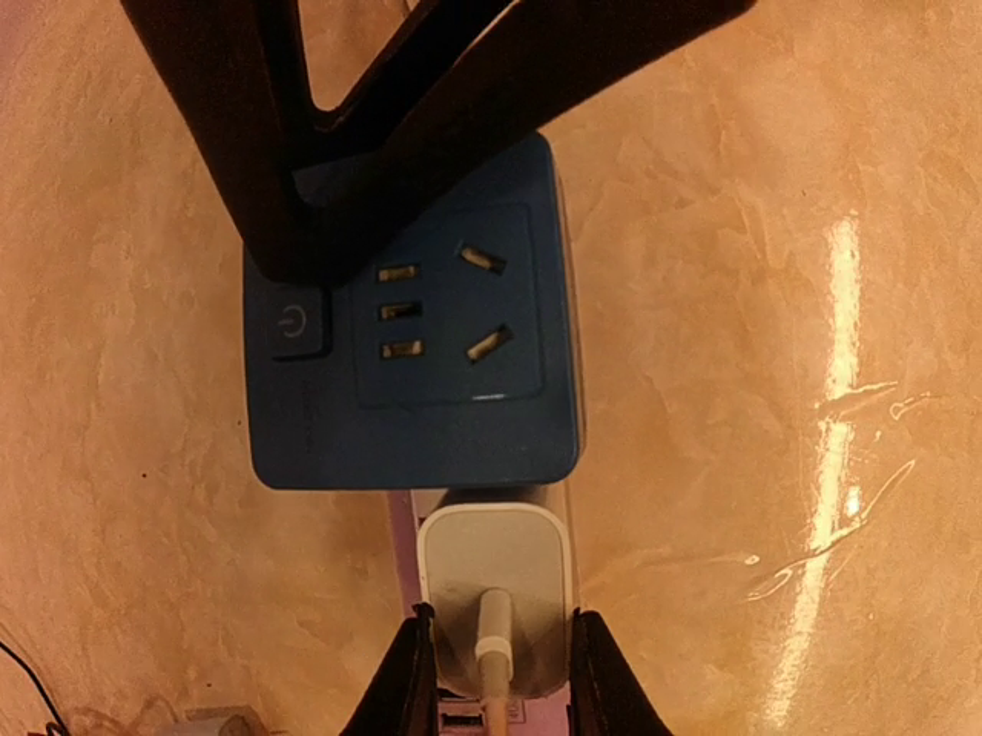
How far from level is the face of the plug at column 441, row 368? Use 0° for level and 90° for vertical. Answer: 4 deg
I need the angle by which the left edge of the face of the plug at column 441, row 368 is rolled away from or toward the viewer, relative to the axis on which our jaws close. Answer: Away by 10 deg
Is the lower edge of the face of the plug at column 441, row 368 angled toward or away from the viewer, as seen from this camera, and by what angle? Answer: 0 deg
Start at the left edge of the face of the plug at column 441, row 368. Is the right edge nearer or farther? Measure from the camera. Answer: Nearer
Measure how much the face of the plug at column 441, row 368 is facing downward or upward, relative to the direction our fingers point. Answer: Up by 26 deg
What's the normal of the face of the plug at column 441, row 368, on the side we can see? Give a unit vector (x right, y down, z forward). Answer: x=-0.18, y=0.00, z=-0.98
